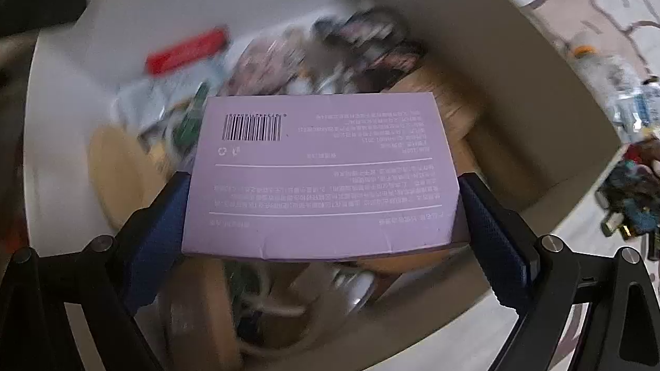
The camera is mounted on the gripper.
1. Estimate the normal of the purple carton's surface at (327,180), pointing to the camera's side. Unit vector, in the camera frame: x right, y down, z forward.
(0.01, -0.37, -0.93)
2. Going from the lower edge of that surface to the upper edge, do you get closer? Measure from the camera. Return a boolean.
false
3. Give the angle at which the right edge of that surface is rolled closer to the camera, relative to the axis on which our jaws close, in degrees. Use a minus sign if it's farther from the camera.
0
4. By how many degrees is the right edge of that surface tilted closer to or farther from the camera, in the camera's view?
0°
